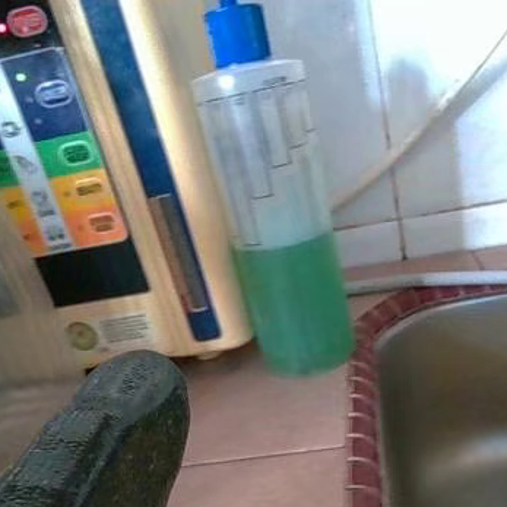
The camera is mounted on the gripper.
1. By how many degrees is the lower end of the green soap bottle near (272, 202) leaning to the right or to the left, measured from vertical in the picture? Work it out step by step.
Ends: lower (312, 374); upper (227, 1)
Result: 13 degrees right
